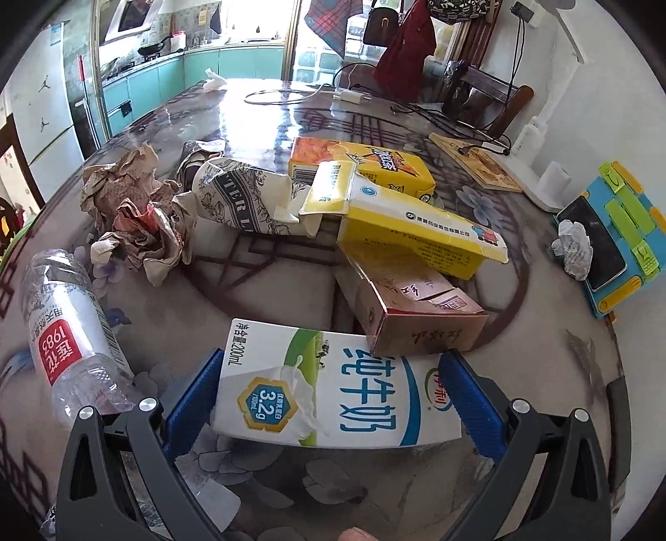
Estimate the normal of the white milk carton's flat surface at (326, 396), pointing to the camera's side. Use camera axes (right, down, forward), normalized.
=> [0.18, -0.61, -0.77]
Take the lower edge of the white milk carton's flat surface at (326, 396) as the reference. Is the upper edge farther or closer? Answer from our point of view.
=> Farther.
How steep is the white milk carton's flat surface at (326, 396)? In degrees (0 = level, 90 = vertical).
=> 2°.
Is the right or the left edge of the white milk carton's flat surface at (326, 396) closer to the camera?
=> The left edge.
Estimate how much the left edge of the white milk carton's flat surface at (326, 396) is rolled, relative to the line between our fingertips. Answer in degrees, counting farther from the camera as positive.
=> -10
